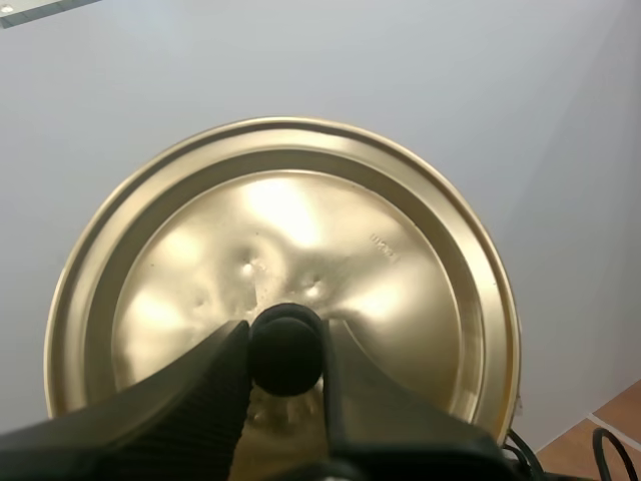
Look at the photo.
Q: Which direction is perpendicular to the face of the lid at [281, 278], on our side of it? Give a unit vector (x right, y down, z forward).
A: [-0.03, -0.07, -1.00]
